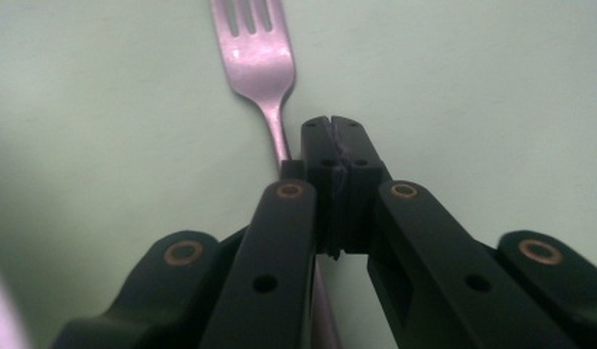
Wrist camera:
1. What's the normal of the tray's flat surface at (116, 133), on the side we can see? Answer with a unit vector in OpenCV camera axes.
(0.11, -0.07, -0.99)
